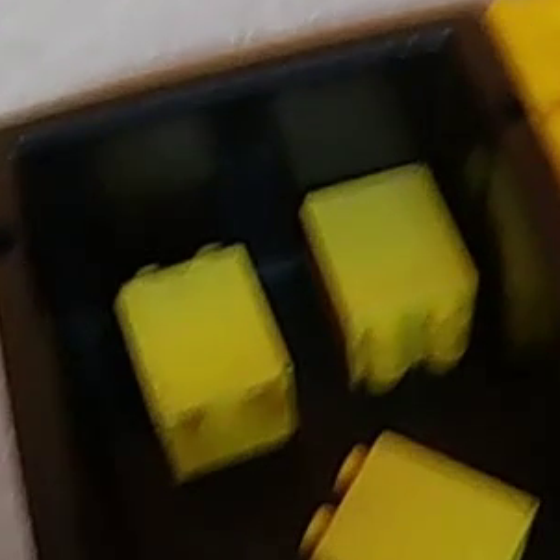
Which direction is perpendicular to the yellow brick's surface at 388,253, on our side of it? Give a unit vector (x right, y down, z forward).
(-0.10, -0.50, -0.86)
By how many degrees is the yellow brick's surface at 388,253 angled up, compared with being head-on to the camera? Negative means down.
31
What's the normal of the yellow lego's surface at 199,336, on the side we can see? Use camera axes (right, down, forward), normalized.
(-0.07, -0.54, -0.84)
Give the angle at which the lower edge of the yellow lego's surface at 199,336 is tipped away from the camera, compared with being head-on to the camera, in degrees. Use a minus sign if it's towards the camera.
-31
